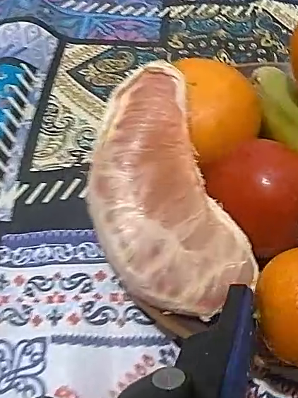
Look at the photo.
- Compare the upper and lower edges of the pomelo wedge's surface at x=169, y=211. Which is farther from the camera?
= the upper edge
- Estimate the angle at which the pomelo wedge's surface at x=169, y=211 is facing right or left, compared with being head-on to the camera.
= 8 degrees right
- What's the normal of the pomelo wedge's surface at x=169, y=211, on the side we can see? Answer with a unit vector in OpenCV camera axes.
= (0.08, -0.39, -0.92)
